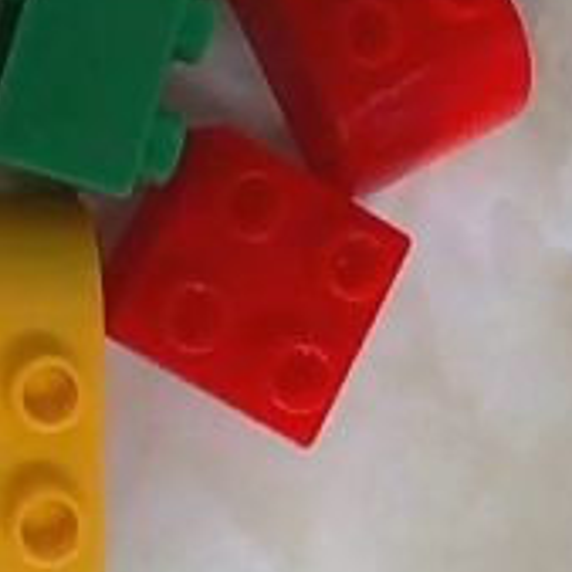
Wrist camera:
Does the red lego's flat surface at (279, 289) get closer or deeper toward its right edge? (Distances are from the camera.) deeper
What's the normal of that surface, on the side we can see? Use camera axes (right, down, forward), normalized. x=0.33, y=0.07, z=-0.94
